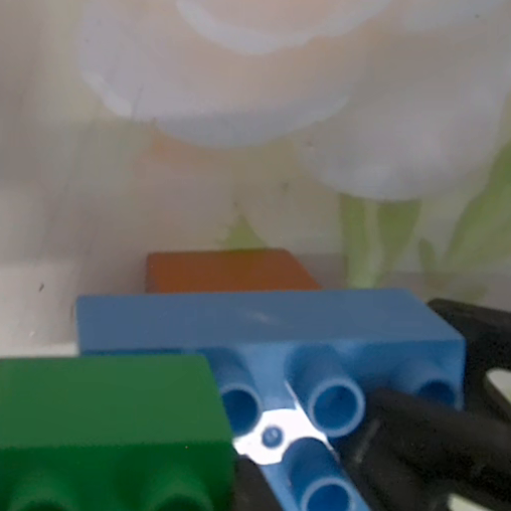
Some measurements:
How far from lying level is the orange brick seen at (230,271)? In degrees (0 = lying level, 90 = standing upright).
0°

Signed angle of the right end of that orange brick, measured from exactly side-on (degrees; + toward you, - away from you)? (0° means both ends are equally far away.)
-17

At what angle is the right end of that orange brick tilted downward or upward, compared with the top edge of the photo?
1° up

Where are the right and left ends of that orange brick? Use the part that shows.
(318,270) and (145,272)

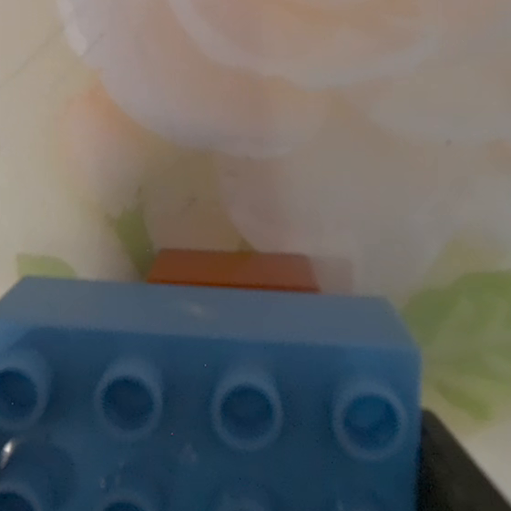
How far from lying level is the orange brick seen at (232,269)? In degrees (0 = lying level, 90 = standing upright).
2°

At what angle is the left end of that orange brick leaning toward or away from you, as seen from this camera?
1° toward

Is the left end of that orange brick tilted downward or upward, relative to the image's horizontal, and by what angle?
3° up

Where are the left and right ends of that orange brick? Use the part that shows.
(146,265) and (319,274)

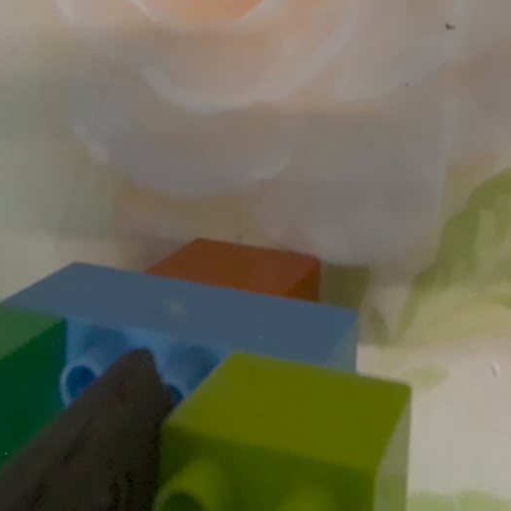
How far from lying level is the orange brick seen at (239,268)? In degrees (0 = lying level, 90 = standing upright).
0°

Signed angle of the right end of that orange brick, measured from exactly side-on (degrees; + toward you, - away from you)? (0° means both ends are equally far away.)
27

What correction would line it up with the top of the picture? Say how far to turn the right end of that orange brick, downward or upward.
Turn it 8° up

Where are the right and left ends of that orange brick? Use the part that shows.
(322,279) and (150,255)

